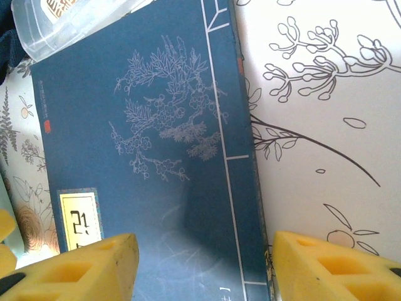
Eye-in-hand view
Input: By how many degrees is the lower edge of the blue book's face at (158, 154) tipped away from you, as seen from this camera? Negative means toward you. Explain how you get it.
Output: Normal (right, down, forward): (-0.46, 0.09, -0.88)
Result: 8
